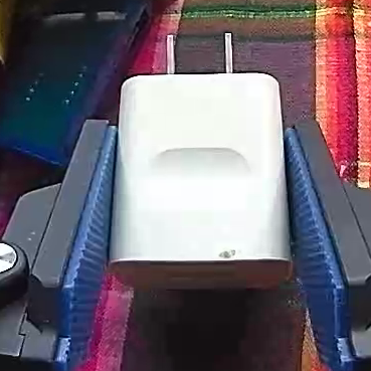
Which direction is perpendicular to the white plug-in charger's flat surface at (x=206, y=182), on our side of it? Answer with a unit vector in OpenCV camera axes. (-0.04, -0.32, -0.95)
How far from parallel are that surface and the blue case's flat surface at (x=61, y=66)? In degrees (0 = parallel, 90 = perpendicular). 6°
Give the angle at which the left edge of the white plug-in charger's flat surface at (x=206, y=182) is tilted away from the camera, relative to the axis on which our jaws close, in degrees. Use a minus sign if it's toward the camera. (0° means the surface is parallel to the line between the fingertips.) 2
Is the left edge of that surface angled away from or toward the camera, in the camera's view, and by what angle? 0°
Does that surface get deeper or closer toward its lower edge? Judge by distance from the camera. Closer
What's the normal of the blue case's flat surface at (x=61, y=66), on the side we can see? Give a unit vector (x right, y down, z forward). (-0.14, -0.30, -0.94)
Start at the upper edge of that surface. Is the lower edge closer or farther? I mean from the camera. Closer
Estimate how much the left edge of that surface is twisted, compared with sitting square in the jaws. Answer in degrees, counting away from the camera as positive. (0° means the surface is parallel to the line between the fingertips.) 8
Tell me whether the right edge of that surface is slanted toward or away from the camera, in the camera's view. Toward
